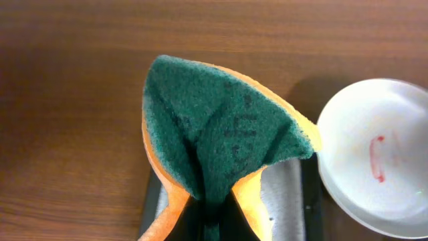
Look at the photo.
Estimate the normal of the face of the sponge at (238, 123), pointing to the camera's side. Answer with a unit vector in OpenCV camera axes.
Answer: [-0.07, -0.03, -1.00]
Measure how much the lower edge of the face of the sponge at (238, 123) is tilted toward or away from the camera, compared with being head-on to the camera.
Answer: Toward by 1 degree.
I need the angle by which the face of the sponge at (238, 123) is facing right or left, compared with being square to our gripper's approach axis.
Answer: Left by 4 degrees.
